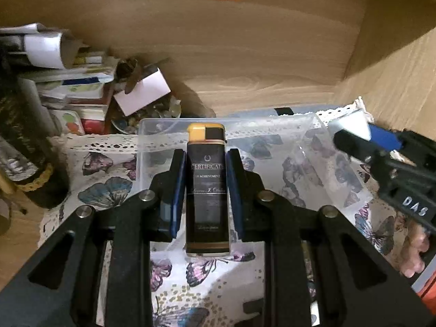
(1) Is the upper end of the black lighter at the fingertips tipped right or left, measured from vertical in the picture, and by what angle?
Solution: left by 1°
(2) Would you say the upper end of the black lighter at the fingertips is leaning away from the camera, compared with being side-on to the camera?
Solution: yes
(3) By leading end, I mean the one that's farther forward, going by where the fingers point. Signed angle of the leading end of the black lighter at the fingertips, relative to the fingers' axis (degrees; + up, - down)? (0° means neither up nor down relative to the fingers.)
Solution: 39
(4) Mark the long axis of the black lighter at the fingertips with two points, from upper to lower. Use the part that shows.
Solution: x=206, y=123 and x=207, y=256
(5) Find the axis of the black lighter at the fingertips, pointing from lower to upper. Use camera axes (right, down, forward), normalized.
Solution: [-0.03, -0.95, 0.32]
